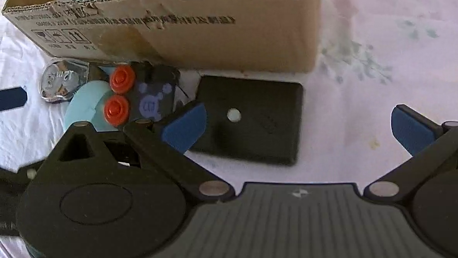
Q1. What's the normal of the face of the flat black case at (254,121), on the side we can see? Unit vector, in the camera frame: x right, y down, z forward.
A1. [-0.26, -0.21, -0.94]

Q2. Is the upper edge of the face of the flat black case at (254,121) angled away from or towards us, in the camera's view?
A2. Away.

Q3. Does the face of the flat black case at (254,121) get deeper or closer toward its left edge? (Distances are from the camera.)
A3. Deeper.

